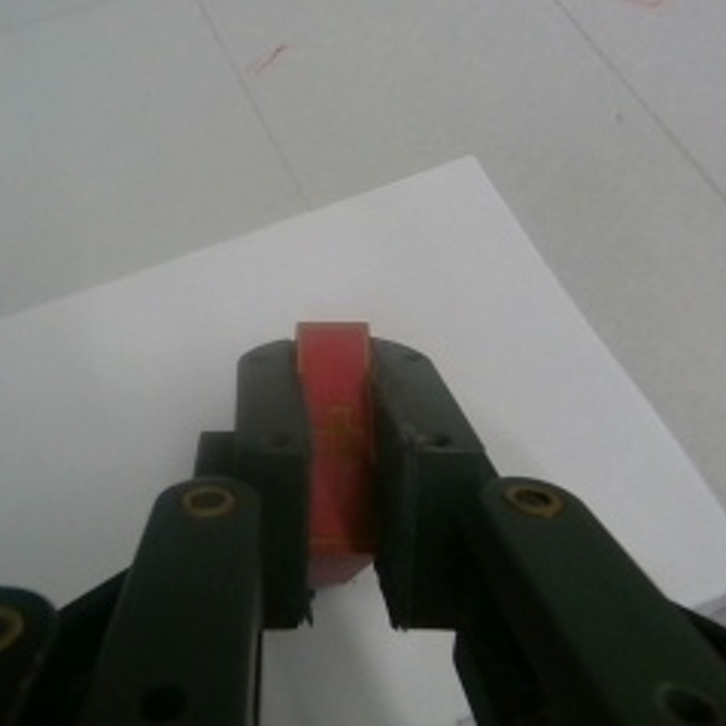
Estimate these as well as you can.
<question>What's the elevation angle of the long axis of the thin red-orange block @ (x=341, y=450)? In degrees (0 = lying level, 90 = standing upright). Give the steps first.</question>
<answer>Ends: upper (x=337, y=322); lower (x=345, y=585)
Axis, lower to upper (right, down, forward): x=-0.04, y=-0.91, z=0.41
Up: x=0.11, y=-0.41, z=-0.90
Result: 0 deg</answer>
